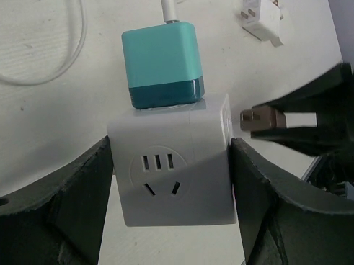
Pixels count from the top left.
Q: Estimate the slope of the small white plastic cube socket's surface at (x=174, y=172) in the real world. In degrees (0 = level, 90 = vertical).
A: 53 degrees
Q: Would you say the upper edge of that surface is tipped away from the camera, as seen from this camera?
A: no
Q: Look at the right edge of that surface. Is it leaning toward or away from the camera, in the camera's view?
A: toward
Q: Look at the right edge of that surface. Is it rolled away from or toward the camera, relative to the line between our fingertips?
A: toward
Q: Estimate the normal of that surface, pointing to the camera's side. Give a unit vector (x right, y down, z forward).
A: [-0.19, 0.24, -0.95]
